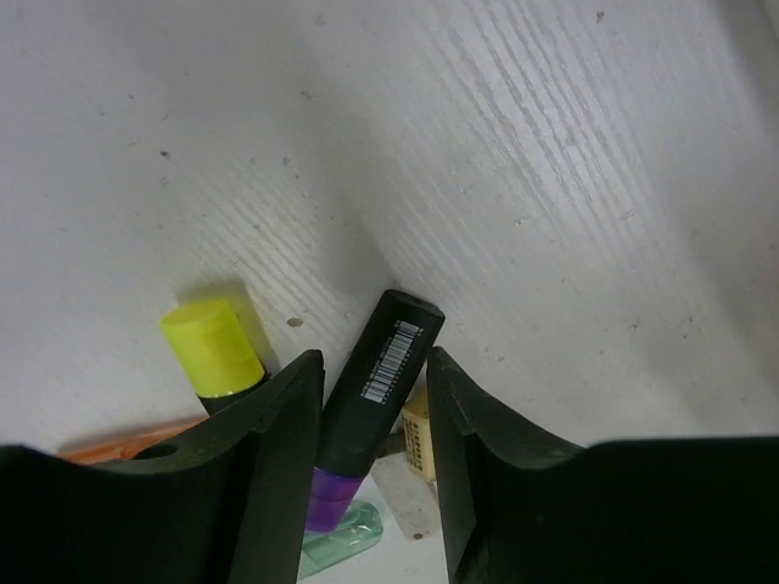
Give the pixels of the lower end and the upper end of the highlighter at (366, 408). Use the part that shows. (312, 532) and (415, 297)
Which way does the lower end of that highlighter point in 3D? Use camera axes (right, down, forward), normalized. [-0.37, 0.89, 0.26]
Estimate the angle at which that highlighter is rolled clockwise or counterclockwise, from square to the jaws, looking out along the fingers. 27 deg clockwise
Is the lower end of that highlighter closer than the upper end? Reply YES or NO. NO
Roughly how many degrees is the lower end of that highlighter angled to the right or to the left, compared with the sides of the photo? 24 deg to the left
